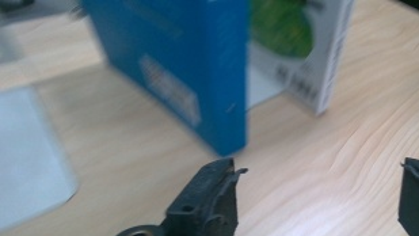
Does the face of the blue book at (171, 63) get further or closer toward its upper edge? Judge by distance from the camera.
Closer.
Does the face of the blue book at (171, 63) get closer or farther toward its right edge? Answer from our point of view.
Closer.
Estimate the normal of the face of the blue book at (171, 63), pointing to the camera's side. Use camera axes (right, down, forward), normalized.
(-0.78, 0.47, -0.41)
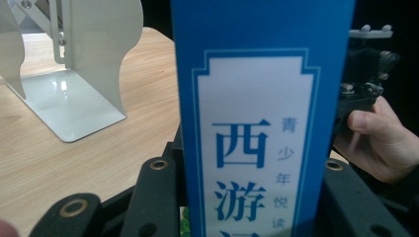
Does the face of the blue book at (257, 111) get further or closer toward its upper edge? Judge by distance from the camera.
Closer.
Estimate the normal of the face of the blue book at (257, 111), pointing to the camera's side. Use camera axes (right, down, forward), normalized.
(-0.06, 0.40, -0.92)
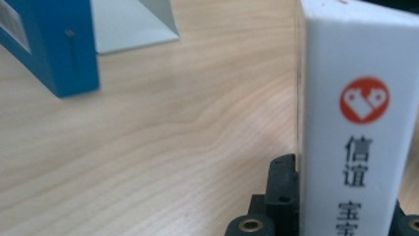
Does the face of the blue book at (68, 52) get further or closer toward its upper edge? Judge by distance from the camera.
Closer.
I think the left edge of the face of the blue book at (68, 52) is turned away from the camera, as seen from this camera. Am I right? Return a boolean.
False
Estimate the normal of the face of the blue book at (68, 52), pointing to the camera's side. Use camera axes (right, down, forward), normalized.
(0.59, 0.65, -0.48)
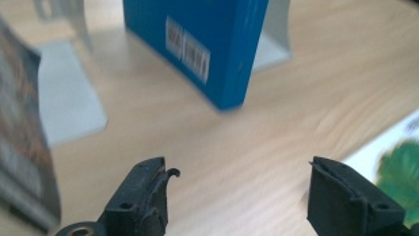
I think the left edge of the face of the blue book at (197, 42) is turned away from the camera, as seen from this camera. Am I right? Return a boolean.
True
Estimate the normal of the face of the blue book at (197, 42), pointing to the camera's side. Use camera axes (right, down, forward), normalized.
(-0.77, 0.41, -0.50)
